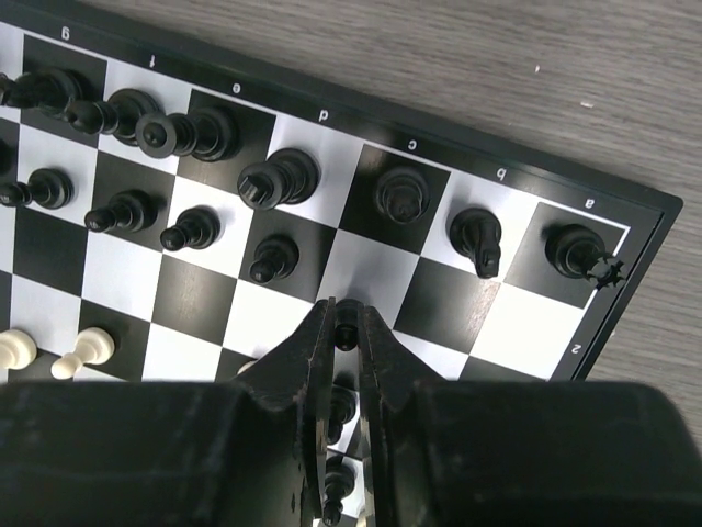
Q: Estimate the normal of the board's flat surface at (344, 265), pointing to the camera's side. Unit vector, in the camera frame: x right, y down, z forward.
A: [-0.12, 0.30, -0.95]
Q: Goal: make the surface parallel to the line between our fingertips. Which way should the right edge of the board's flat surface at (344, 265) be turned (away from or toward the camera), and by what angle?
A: Turn it away from the camera by 7°
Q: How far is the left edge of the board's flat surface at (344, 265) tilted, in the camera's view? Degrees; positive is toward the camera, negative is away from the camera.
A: -8
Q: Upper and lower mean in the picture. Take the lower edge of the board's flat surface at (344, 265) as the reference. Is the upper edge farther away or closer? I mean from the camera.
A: Closer
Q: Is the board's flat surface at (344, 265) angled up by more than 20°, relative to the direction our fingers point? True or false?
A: True
